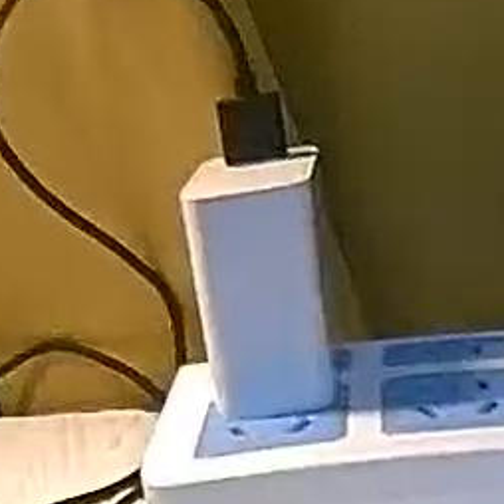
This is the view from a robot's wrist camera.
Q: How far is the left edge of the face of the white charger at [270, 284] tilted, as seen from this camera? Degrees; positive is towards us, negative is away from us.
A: -5
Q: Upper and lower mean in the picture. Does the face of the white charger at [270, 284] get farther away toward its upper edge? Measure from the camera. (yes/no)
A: No.
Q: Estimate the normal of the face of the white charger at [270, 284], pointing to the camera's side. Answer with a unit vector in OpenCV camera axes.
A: x=-0.09, y=0.24, z=-0.97
